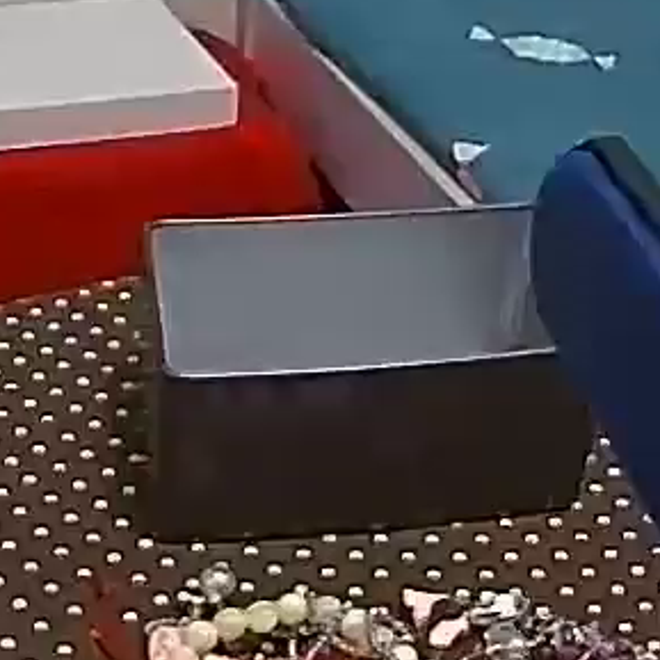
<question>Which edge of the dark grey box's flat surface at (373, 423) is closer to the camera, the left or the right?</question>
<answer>left</answer>
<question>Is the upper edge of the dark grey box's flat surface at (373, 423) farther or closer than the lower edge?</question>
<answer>closer</answer>
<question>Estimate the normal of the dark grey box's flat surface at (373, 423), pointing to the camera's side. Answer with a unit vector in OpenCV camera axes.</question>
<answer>x=0.19, y=0.55, z=-0.81</answer>
